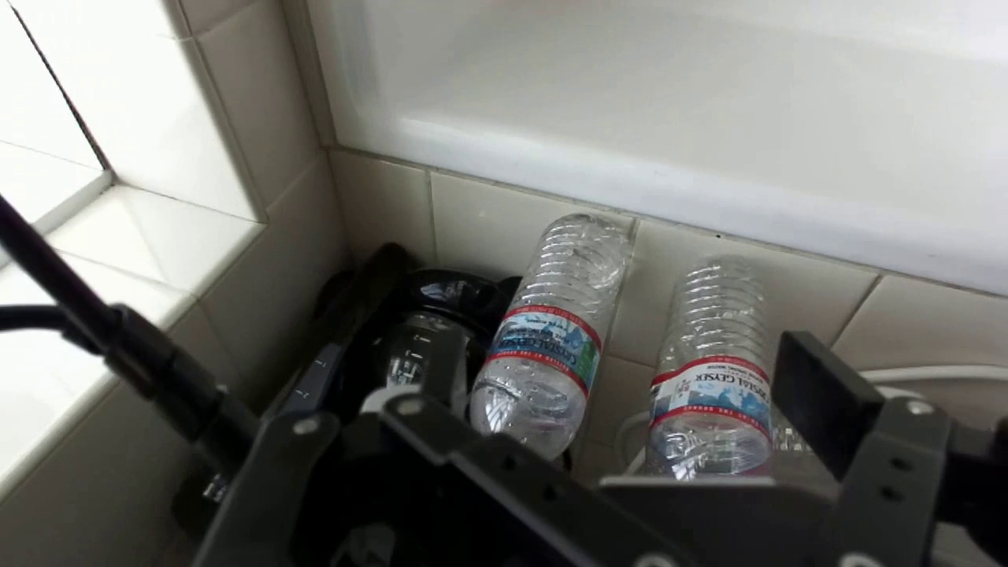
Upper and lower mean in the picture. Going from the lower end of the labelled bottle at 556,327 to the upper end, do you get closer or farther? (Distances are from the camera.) Farther.
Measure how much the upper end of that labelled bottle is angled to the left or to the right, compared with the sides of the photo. Right by 21°.
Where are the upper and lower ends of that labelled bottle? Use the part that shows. 600,212 and 510,443
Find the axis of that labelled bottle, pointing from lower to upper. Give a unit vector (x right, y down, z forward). x=0.34, y=-0.68, z=0.65
